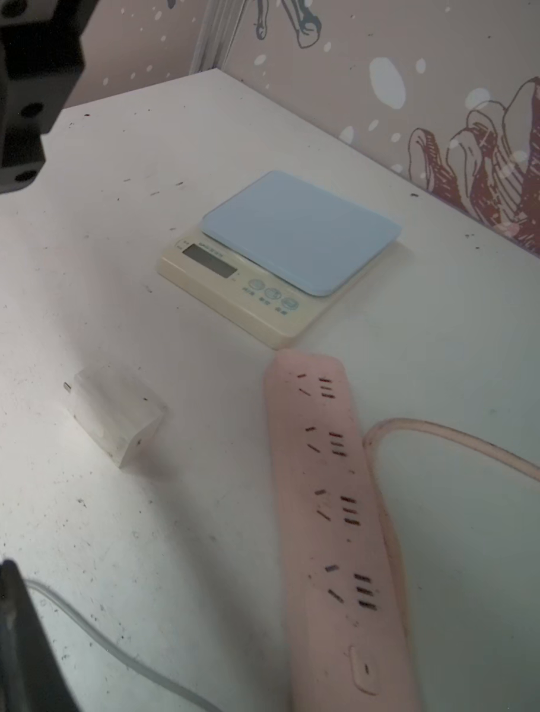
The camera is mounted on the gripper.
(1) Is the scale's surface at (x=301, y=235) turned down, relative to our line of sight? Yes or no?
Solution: no
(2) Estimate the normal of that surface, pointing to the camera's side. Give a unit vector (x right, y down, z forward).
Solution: [0.38, -0.58, -0.72]
